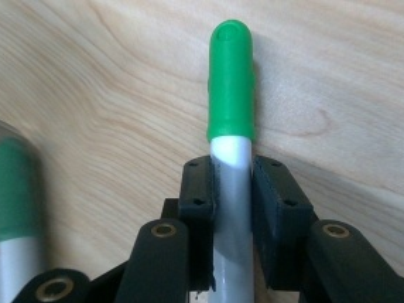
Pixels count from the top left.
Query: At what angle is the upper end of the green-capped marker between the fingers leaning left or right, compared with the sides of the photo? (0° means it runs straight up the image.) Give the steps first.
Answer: Ends: upper x=231, y=20; lower x=231, y=141
Result: 0 degrees
